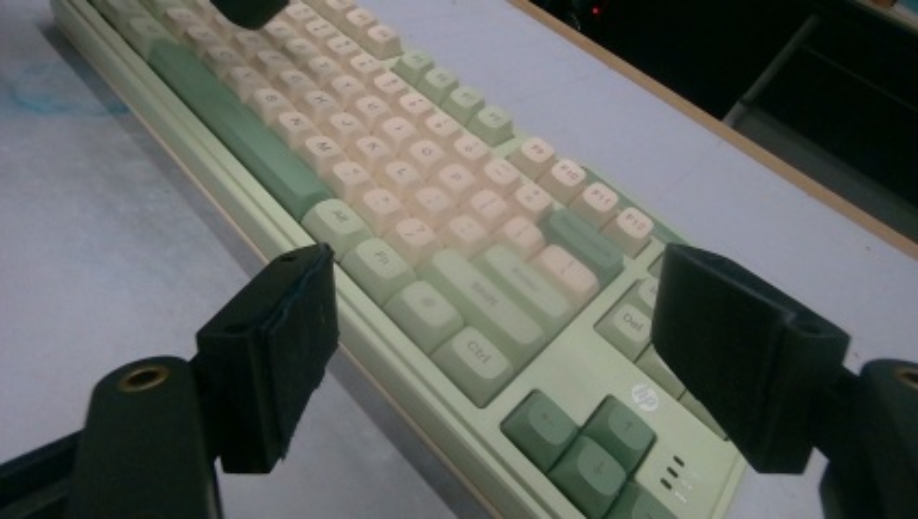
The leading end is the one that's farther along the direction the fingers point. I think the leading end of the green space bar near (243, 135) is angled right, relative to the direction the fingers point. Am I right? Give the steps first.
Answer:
Ends: upper (154, 44); lower (316, 210)
Axis, lower to upper (right, down, forward): x=-0.69, y=-0.64, z=0.32
Fingers: x=-0.01, y=-0.31, z=0.95
Result: No
